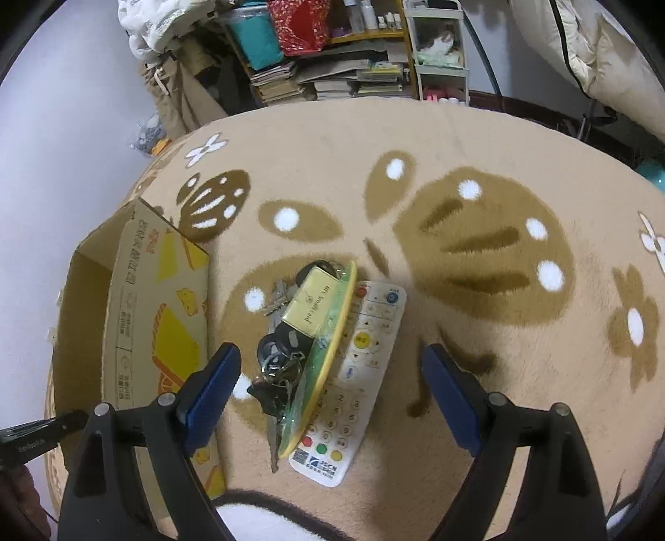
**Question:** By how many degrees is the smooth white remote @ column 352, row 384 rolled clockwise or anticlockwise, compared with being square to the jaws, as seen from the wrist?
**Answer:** Clockwise by 22 deg

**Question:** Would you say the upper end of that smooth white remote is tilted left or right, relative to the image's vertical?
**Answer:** Right

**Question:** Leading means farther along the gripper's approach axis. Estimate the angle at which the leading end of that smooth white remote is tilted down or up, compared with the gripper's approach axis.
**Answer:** Up by 54 deg

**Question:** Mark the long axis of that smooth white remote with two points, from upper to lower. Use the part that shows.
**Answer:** column 383, row 282 and column 315, row 482

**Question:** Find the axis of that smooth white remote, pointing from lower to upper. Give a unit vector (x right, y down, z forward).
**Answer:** x=0.32, y=-0.87, z=0.37

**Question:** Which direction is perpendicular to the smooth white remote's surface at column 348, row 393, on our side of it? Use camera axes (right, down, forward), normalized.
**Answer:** x=-0.37, y=-0.47, z=-0.80

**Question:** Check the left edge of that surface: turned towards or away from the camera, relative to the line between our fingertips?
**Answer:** Away

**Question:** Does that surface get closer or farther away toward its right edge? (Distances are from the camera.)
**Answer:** Closer

